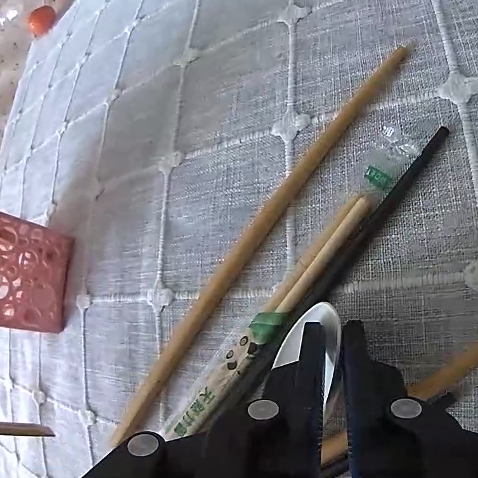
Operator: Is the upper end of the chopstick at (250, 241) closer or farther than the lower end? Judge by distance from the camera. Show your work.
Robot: Ends: upper (404, 45); lower (113, 446)
Axis, lower to upper (right, down, forward): [0.58, -0.79, -0.21]
Result: closer
